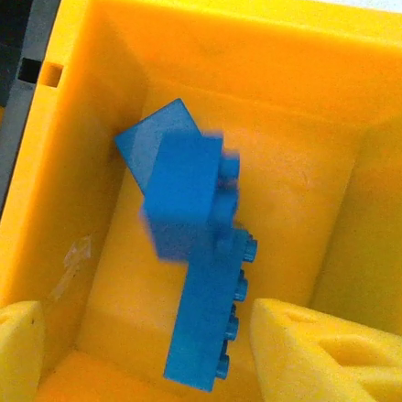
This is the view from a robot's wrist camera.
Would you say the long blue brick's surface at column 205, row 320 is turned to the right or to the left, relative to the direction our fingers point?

left

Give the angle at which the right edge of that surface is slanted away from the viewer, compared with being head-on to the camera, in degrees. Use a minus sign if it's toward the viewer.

-4

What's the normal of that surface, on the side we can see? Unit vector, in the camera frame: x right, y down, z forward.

(-0.08, 0.03, -1.00)

